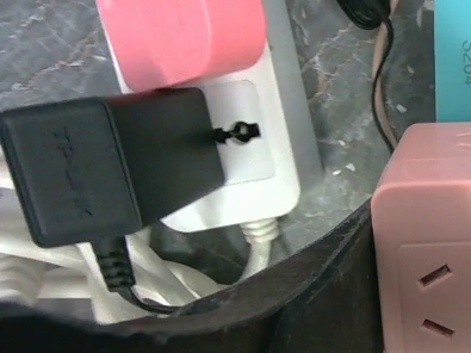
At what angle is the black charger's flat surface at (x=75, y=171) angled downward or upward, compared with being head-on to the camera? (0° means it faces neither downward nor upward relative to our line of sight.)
13° down.

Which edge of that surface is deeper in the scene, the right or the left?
Left.

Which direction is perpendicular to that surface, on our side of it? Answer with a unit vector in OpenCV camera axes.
x=-0.33, y=0.21, z=-0.92

